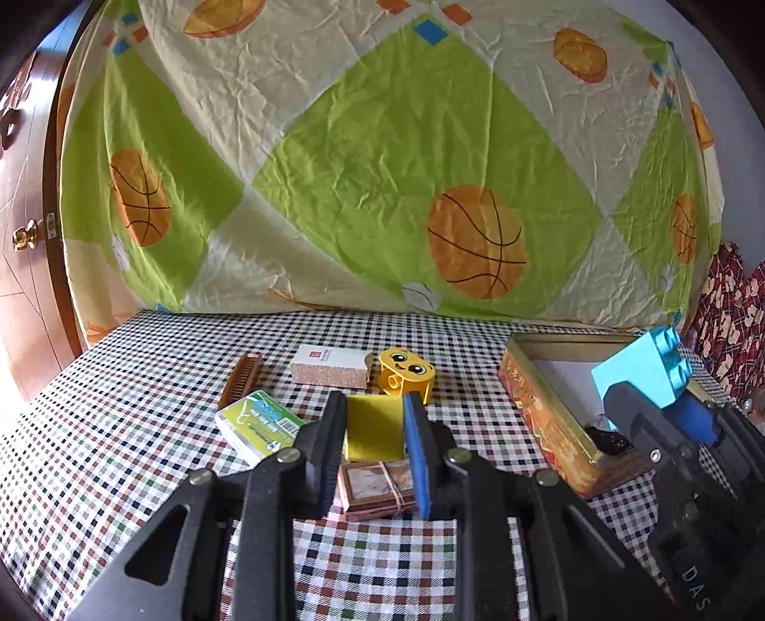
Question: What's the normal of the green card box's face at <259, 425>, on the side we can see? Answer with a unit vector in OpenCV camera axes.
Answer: (0.05, -0.92, -0.38)

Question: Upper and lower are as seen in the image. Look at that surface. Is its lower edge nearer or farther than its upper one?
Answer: nearer

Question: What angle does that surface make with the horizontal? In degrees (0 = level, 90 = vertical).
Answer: 1 deg

